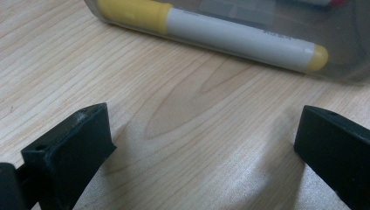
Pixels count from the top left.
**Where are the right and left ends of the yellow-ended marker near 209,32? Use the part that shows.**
326,61 and 97,6

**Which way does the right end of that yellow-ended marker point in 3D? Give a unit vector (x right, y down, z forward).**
[0.96, 0.27, -0.11]

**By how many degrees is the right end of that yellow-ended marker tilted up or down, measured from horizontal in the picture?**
13° down.

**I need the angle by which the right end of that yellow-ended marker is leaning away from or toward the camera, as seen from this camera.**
6° toward.

